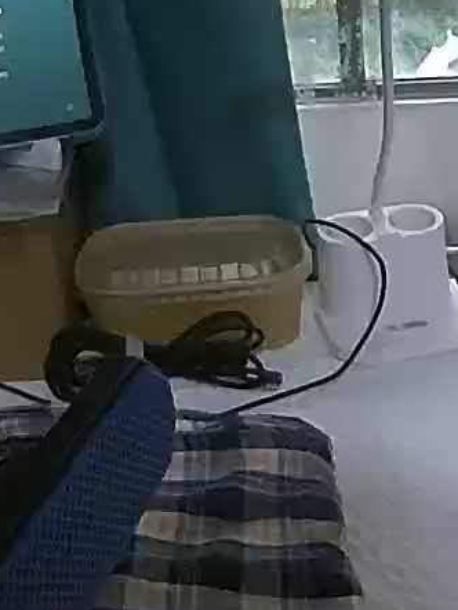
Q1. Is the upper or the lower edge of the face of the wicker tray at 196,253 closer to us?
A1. Lower.

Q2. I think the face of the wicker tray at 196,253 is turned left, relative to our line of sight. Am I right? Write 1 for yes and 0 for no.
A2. 1

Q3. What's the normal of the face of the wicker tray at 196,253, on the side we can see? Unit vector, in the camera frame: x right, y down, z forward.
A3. (-0.10, -0.86, -0.50)

